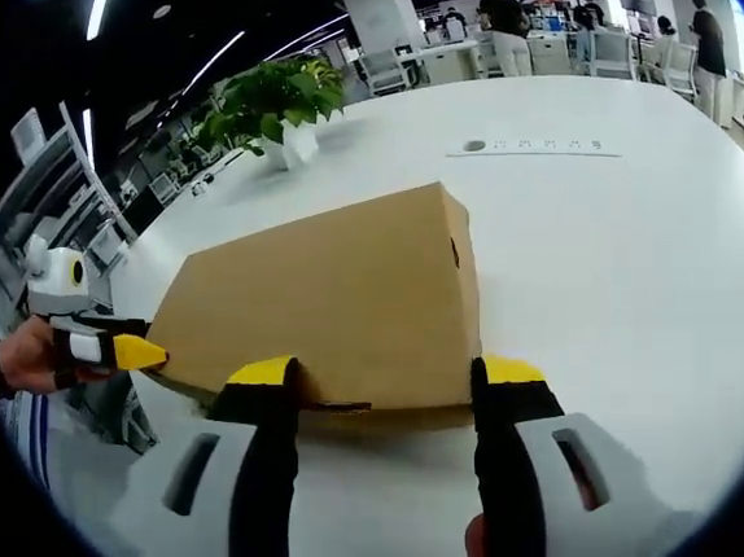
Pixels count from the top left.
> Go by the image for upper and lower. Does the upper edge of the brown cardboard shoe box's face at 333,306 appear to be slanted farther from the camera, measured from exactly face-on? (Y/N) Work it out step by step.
Normal (right, down, forward): (-0.37, -0.60, -0.71)
Result: Y
